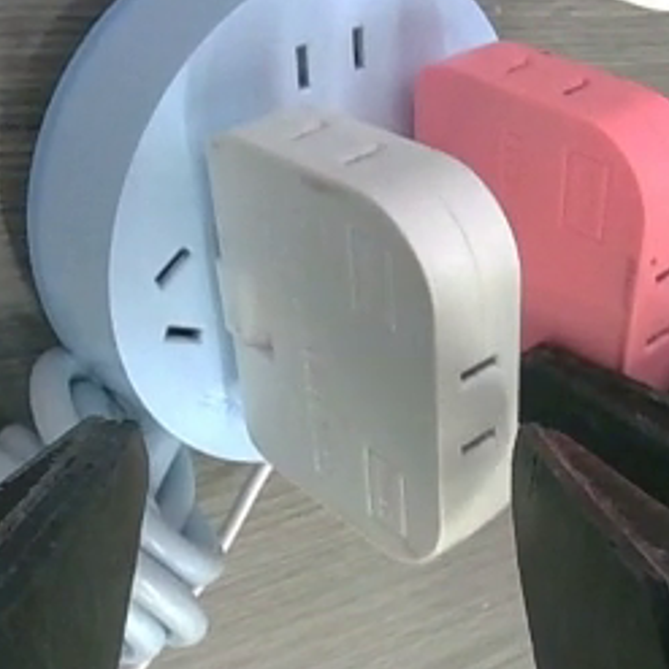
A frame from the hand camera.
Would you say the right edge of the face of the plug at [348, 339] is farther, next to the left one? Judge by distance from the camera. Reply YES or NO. NO
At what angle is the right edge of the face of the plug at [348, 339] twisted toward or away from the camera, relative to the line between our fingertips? toward the camera by 51°
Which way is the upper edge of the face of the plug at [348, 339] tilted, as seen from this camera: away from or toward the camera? toward the camera
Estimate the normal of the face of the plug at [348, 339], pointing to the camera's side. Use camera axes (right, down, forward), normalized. [-0.78, 0.35, -0.52]
